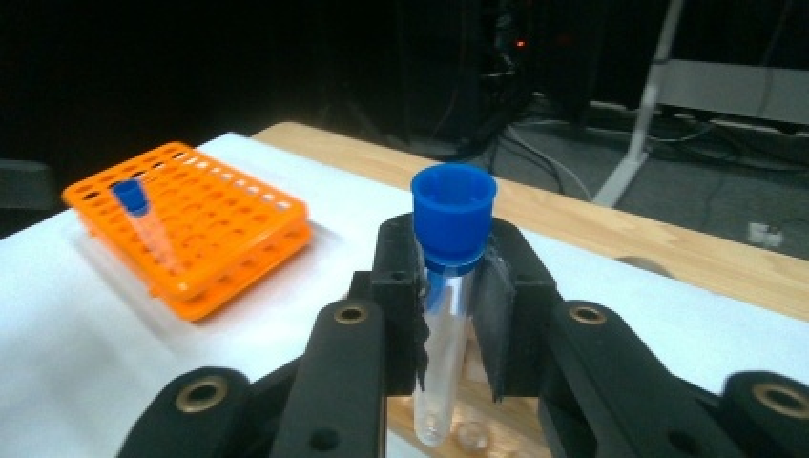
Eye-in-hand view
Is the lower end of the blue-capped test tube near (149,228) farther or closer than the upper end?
farther
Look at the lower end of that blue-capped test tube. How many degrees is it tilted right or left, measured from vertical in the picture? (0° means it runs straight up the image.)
right by 29°
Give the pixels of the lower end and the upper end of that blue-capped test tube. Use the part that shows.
(174,273) and (123,181)
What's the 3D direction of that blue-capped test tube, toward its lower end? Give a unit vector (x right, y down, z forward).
x=-0.03, y=0.71, z=0.71
